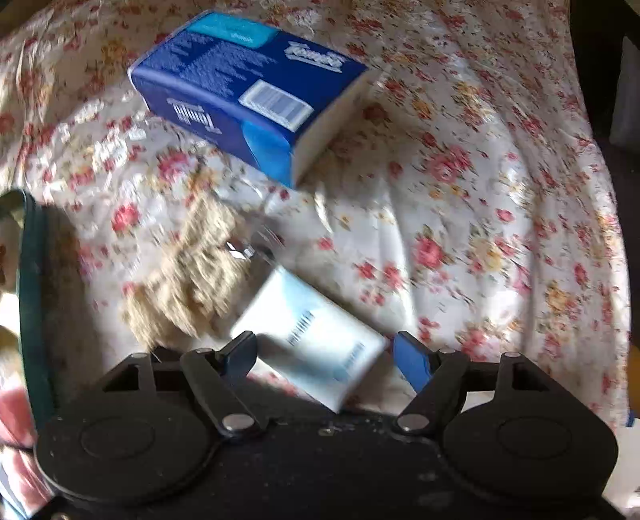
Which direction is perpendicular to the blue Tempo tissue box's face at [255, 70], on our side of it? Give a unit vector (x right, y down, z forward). x=0.10, y=-0.21, z=-0.97
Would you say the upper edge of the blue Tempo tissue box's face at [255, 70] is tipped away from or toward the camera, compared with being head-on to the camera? away from the camera
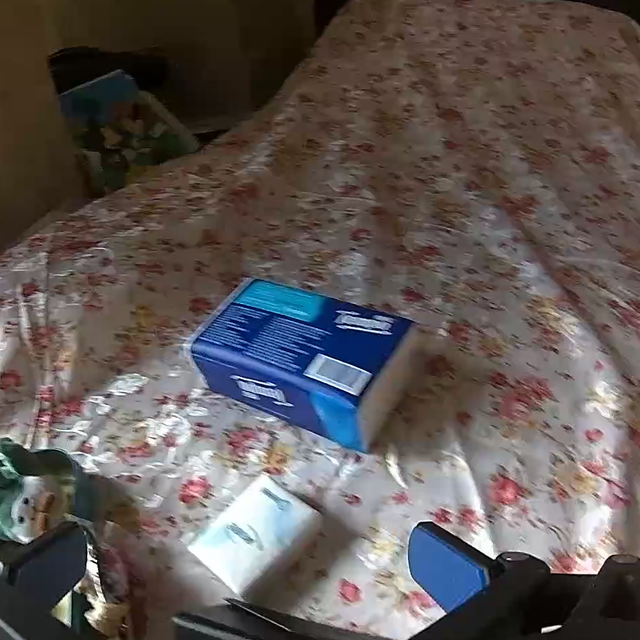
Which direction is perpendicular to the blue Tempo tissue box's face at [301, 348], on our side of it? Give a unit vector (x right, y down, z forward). x=-0.16, y=-0.73, z=-0.66
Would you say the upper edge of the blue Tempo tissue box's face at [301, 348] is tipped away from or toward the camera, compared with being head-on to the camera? away from the camera
